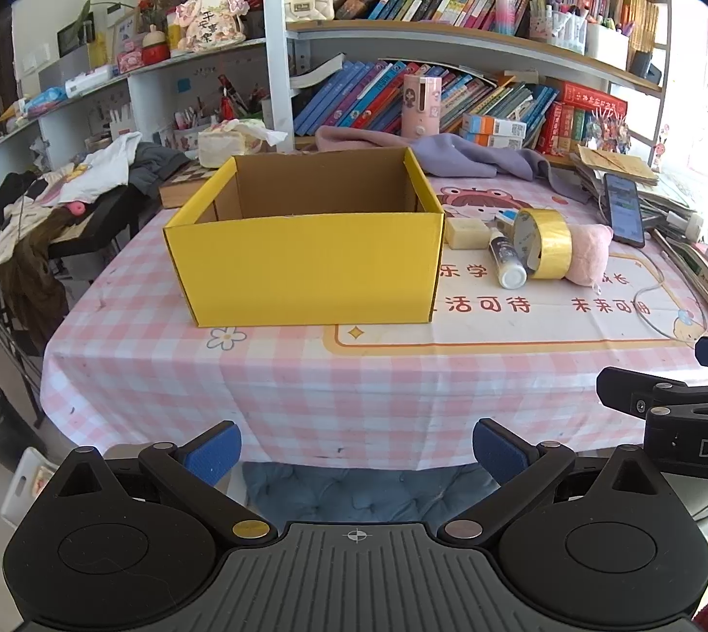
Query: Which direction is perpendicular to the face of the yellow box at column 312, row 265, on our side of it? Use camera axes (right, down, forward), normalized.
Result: [0.00, 0.67, -0.74]
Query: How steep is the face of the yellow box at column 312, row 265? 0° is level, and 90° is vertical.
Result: 89 degrees
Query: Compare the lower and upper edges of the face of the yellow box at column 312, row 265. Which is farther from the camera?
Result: the lower edge
